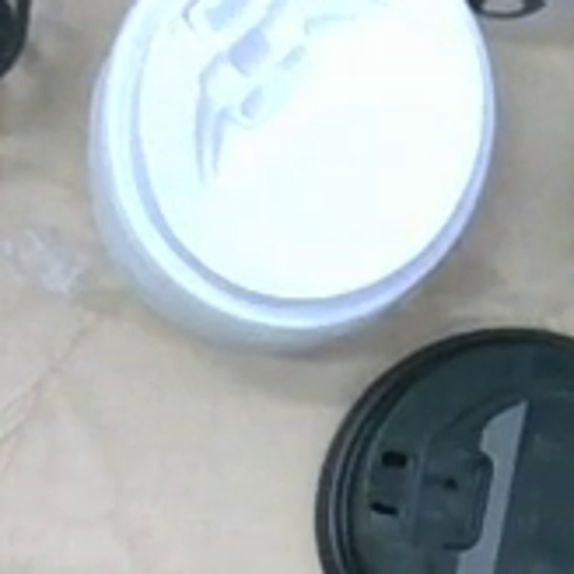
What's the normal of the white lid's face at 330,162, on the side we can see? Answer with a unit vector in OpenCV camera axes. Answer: (0.18, -0.13, -0.98)
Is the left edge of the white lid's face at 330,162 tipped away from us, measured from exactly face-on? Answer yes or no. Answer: no
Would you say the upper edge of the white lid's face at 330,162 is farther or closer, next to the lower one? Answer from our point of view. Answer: farther
